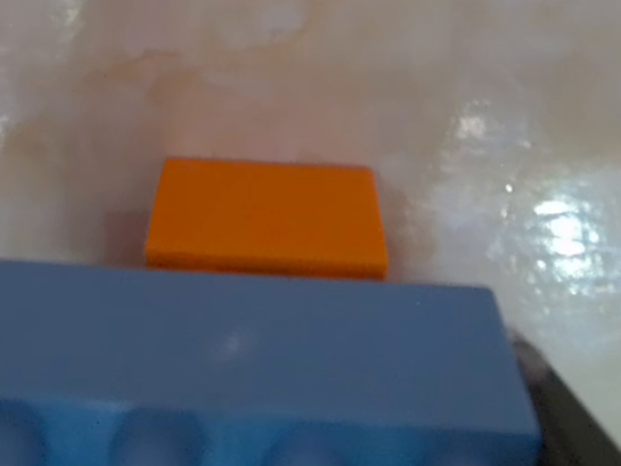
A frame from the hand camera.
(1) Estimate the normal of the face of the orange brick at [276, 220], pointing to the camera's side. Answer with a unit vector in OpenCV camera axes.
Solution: [0.10, -0.70, -0.70]
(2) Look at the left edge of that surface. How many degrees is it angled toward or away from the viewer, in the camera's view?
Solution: toward the viewer by 6 degrees
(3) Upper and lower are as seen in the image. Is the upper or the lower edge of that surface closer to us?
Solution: the lower edge
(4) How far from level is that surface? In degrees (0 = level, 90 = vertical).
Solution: 83 degrees
